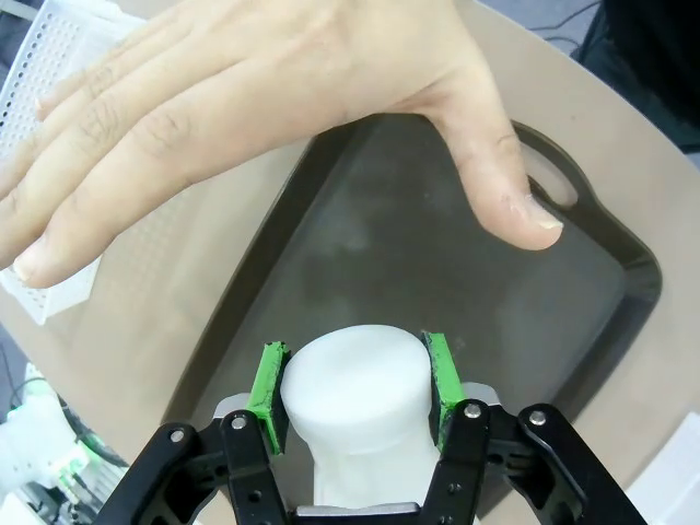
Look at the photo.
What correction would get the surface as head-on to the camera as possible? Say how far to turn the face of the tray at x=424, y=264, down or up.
turn it 6° up
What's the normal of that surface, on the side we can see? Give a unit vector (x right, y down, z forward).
x=-0.17, y=0.10, z=-0.98
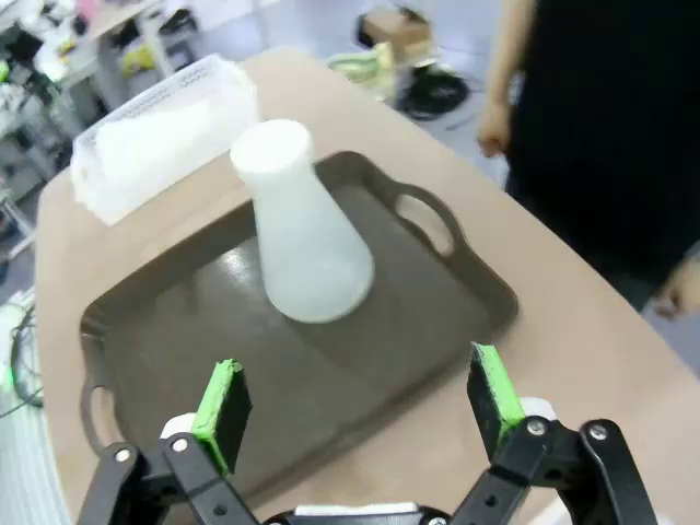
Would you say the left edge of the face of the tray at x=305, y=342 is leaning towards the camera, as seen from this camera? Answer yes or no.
no
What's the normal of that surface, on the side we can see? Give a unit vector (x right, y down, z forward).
x=-0.16, y=-0.54, z=-0.83
